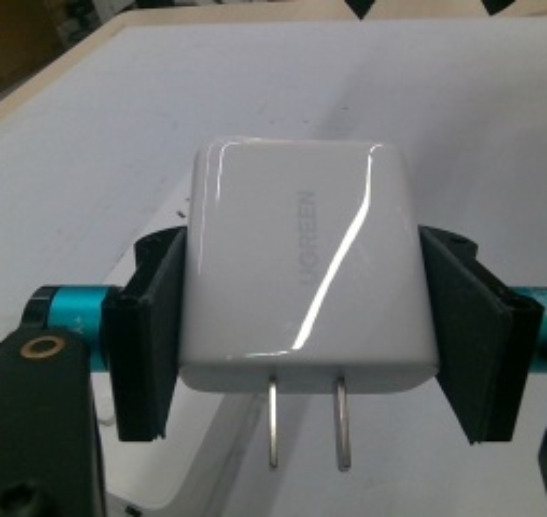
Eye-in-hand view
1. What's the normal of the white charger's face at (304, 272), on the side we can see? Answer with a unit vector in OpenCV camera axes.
[0.02, -0.46, -0.89]
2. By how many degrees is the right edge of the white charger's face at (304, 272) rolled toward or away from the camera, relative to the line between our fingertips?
0°
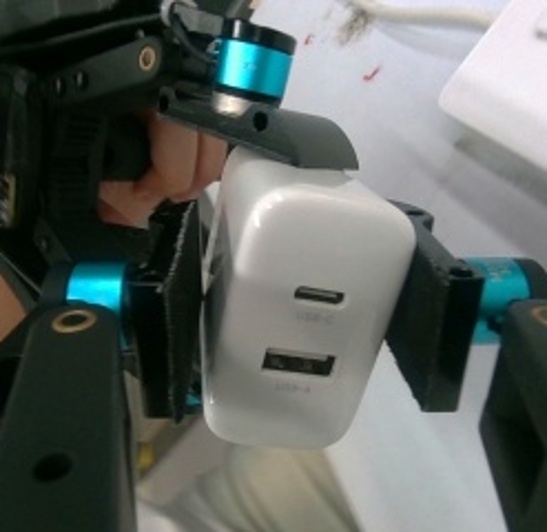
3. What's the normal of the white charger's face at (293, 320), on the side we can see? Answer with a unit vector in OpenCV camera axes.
[0.00, 0.38, -0.92]
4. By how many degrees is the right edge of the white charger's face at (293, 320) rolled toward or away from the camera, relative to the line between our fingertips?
3° toward
